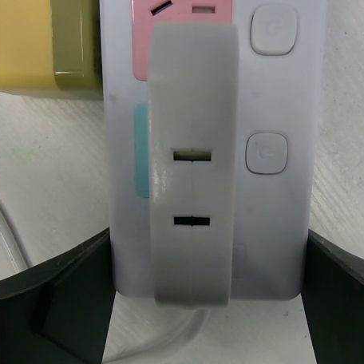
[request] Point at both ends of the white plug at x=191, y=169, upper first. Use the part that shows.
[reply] x=189, y=23 and x=193, y=307
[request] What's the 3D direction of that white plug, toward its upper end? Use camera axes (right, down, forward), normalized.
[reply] x=-0.02, y=-0.99, z=-0.16
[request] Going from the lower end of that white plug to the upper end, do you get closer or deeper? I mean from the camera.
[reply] closer
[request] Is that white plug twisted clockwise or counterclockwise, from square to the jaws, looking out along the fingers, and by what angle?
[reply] 0°
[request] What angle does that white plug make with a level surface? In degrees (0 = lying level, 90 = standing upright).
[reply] 3°
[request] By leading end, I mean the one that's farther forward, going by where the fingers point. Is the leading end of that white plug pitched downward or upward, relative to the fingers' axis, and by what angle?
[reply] 52° up
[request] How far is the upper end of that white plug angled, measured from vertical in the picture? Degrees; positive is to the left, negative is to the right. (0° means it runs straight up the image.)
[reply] 1
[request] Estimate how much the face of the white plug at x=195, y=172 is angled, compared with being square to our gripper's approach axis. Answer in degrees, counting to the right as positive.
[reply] 3
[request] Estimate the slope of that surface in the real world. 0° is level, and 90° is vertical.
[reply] 3°
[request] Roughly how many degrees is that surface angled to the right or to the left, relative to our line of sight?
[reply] 1° left
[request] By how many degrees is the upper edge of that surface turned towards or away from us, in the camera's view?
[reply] 8° towards
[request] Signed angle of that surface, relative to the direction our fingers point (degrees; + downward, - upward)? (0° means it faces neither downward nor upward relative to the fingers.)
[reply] -38
